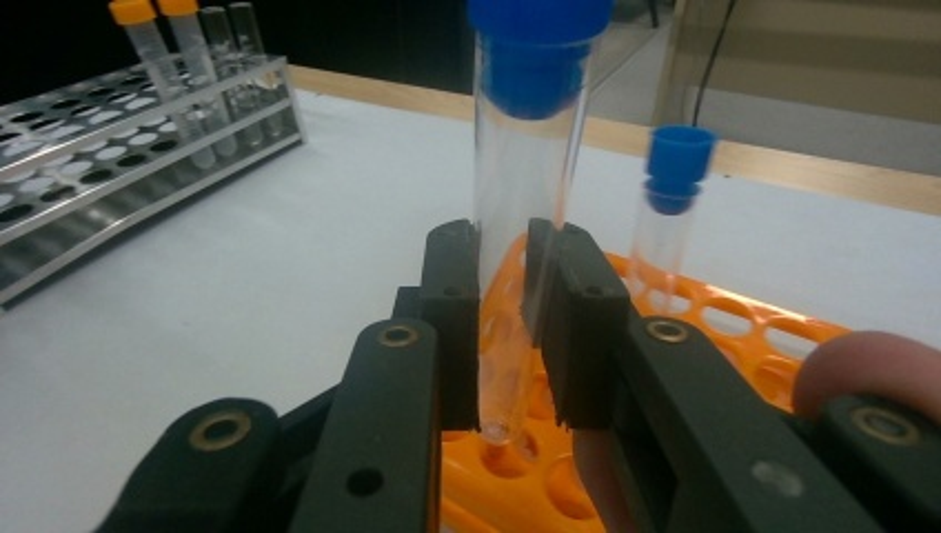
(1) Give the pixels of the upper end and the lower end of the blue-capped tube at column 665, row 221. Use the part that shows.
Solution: column 686, row 126 and column 645, row 310
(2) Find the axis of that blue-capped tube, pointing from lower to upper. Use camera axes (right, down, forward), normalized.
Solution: x=-0.06, y=-0.79, z=-0.61
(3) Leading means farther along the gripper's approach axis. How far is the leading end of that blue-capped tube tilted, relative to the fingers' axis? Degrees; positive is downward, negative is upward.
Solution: 70
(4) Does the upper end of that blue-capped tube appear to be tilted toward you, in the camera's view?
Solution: Yes.
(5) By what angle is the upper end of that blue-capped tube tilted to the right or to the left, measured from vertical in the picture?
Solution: Right by 12°.
